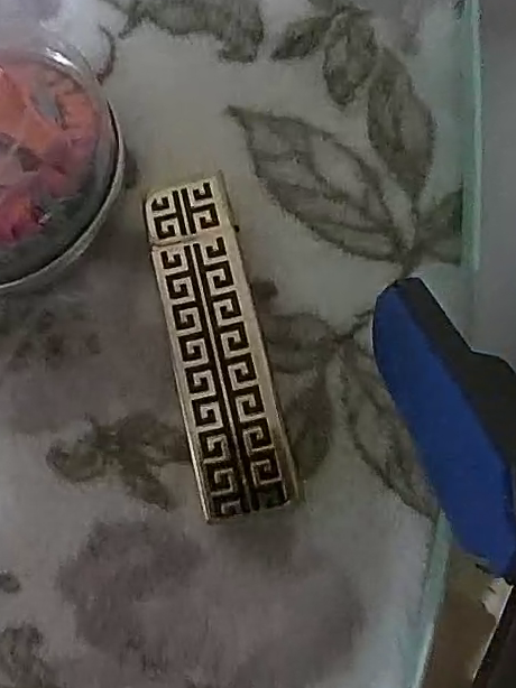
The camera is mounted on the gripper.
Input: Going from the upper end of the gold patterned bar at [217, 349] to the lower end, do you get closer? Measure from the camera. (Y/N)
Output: Y
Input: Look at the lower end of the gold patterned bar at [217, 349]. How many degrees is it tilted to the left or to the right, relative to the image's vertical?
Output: 13° right
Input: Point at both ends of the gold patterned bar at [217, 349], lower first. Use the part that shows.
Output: [255, 513] and [178, 183]
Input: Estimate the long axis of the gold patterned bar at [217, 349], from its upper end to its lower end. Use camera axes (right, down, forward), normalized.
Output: (0.24, 0.95, -0.19)
